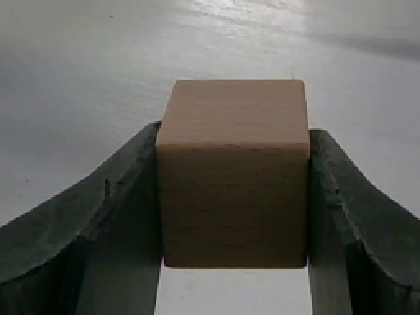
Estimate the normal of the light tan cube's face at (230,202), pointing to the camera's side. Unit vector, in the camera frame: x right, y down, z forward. (-0.09, 0.53, -0.85)
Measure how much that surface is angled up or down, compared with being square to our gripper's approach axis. 27° up
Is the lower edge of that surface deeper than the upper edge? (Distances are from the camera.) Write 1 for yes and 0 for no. 1
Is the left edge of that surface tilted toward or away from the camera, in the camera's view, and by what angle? 4° away
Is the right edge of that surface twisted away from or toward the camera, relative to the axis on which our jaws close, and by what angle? 0°
